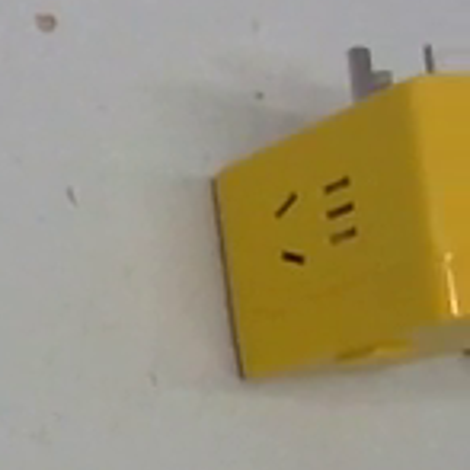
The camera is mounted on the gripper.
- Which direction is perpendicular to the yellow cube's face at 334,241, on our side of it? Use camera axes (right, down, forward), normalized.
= x=-0.67, y=-0.01, z=-0.74
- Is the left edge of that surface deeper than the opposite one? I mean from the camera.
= yes
